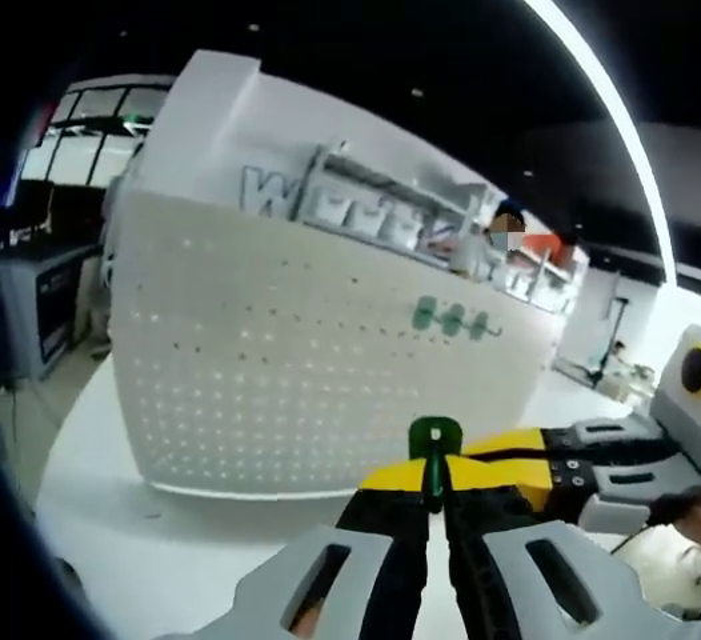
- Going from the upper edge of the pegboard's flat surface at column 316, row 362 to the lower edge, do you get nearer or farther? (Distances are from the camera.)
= Farther.
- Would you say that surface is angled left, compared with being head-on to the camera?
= No.
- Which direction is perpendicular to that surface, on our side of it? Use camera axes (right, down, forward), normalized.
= (0.30, 0.31, -0.90)
